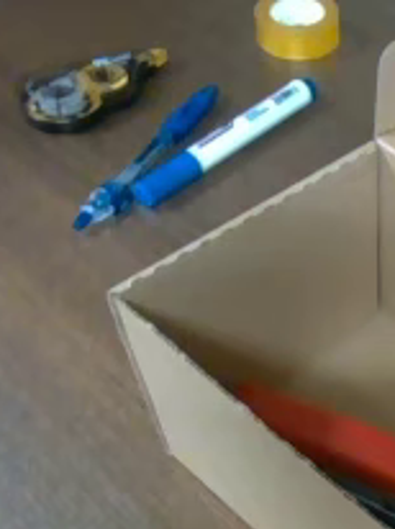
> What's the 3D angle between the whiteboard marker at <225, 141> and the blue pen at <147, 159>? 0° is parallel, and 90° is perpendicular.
17°.
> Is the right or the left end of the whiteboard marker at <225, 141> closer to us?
Left.
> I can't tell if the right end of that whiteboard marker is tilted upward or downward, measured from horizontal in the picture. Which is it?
Up.
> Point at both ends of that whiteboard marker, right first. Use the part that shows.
<313, 84> and <137, 199>
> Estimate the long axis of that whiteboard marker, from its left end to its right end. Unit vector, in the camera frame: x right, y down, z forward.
[0.72, -0.56, 0.41]
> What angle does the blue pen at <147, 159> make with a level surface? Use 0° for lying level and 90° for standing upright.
0°.
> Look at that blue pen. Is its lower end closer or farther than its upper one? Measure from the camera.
Closer.
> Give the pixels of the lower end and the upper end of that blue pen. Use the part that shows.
<79, 231> and <215, 87>
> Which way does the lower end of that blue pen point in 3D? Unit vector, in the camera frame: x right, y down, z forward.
[-0.50, 0.65, -0.57]
